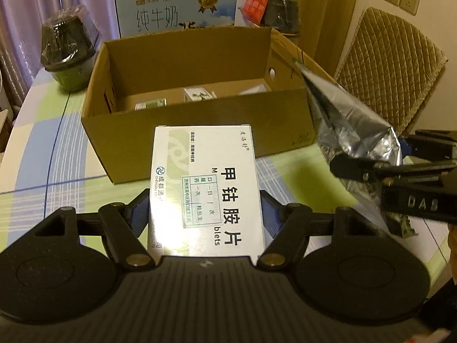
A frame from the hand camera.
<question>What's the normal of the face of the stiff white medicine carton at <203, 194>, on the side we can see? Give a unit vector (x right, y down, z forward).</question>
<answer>(0.10, -0.38, -0.92)</answer>
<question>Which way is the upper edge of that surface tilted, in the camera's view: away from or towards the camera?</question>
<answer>Away</answer>
